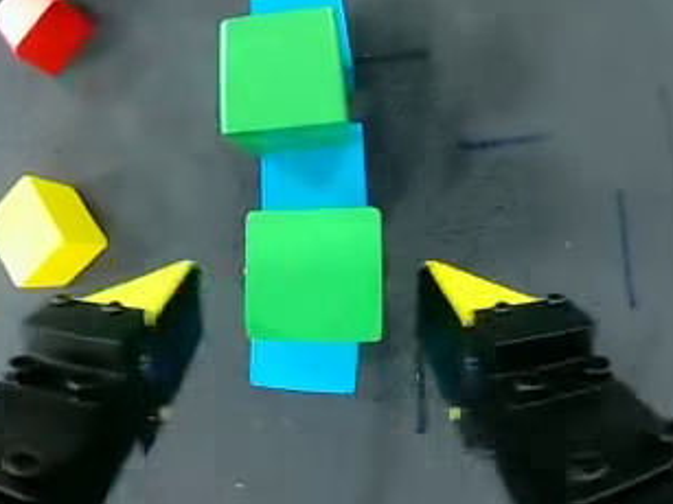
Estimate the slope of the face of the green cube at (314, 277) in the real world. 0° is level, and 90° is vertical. 0°.
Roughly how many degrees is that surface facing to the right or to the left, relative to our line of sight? 7° left.
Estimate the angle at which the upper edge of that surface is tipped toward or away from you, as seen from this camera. 4° toward.
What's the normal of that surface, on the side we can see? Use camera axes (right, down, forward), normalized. [-0.07, 0.02, -1.00]
